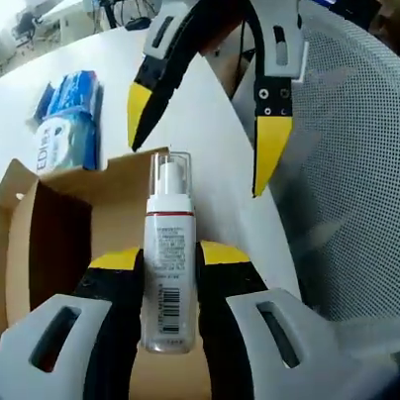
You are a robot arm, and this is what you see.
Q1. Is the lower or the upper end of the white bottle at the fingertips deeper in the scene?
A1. Upper.

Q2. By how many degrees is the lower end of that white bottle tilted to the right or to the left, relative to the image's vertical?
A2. 0 degrees.

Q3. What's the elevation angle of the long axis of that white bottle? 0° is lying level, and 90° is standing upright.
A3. 1 degree.

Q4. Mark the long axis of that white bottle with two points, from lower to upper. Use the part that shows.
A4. [169, 353] and [170, 153]

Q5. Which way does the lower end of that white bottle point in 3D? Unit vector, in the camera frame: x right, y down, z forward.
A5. x=0.07, y=0.93, z=-0.37

